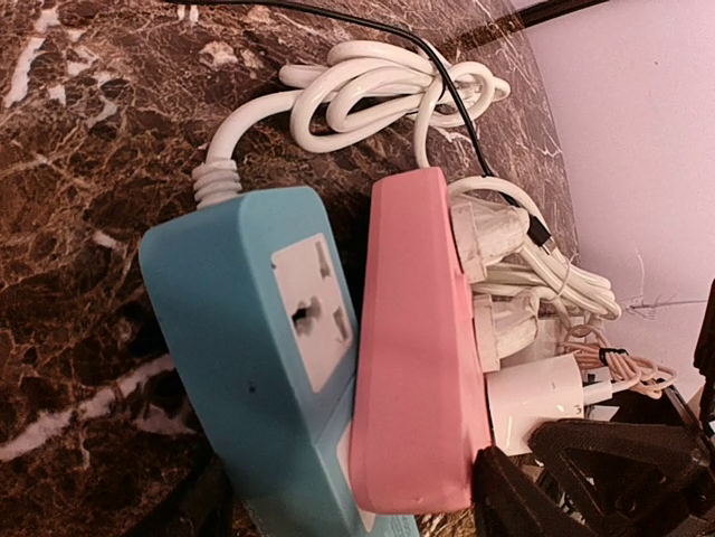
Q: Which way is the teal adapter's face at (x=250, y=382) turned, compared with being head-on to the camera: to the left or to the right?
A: Left
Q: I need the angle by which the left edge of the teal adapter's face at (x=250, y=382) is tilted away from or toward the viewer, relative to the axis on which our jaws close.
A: 7° away
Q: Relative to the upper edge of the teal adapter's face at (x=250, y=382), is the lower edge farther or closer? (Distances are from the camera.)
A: Farther
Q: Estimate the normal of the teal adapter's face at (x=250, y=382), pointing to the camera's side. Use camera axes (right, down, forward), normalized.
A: [-0.11, 0.16, -0.98]
